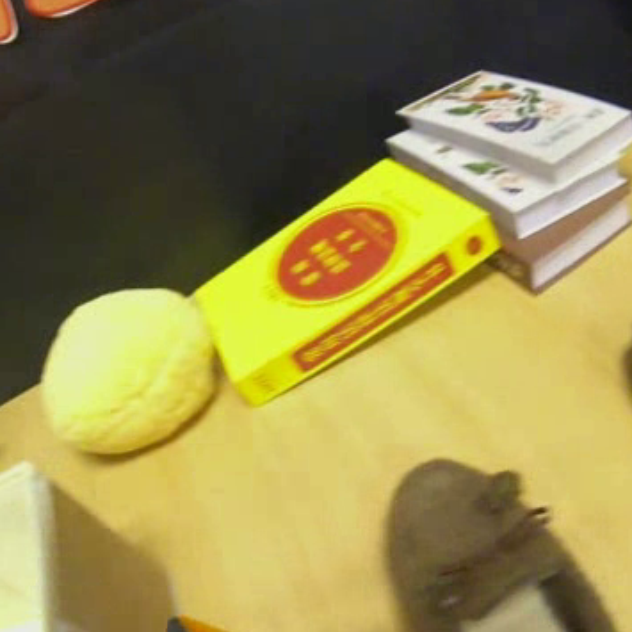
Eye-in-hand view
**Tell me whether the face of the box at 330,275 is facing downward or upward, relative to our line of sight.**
Upward.

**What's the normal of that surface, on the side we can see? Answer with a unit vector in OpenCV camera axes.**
[-0.43, -0.66, -0.62]

